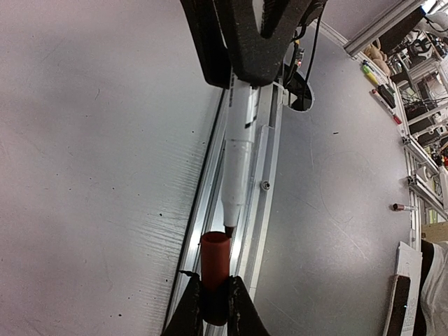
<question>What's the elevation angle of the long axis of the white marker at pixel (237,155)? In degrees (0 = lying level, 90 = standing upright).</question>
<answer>27°</answer>
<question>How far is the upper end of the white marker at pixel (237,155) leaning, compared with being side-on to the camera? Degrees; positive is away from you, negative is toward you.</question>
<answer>-7</answer>
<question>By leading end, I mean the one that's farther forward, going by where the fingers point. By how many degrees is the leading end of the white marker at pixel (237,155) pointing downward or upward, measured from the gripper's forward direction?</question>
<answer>Upward by 73°</answer>
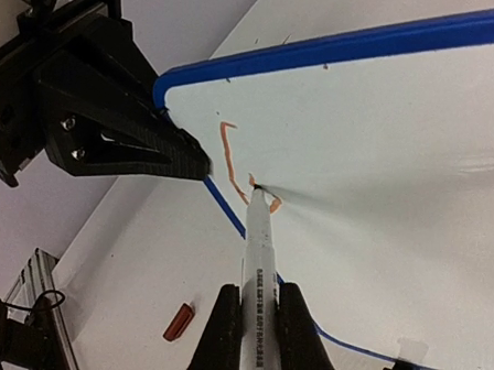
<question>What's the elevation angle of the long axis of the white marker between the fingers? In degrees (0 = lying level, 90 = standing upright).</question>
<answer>22°</answer>
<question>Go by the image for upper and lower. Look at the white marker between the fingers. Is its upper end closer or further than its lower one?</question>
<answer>Further</answer>
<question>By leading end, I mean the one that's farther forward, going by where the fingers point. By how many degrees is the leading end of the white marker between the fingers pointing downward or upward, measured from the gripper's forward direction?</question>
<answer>Downward by 9°</answer>
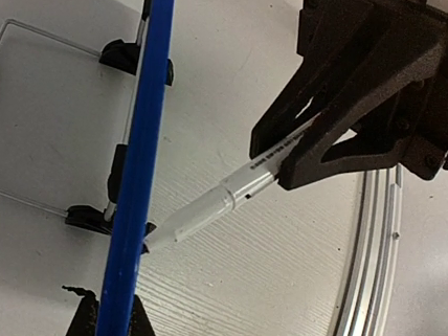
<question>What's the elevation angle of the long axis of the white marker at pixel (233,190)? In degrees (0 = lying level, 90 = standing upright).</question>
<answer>18°</answer>
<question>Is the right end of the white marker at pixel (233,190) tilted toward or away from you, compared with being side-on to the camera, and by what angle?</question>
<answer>Away from me by 22°</answer>
